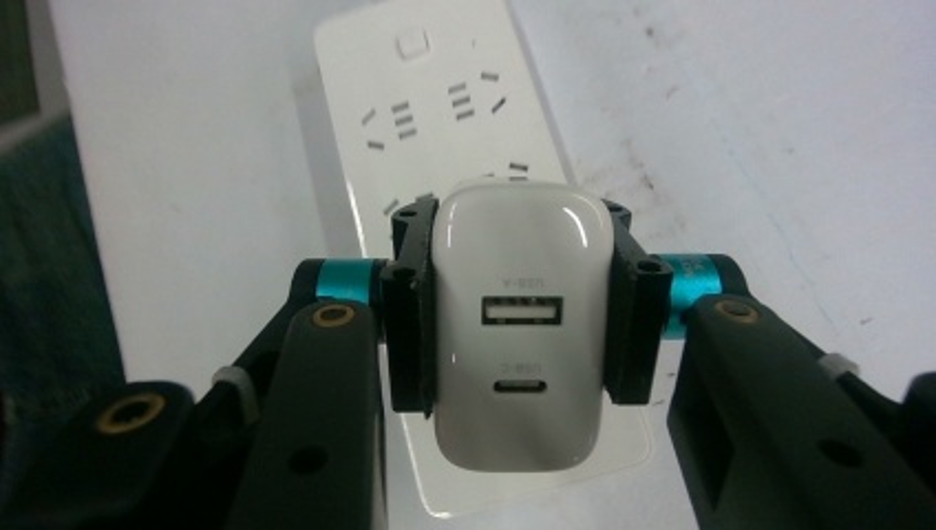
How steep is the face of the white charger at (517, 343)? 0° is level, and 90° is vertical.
22 deg
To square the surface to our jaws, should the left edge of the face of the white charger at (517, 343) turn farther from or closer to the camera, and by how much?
Turn it 3 deg closer to the camera
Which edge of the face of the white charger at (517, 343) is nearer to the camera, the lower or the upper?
Upper
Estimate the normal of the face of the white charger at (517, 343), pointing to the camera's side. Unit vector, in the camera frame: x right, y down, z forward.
(-0.04, 0.19, -0.98)
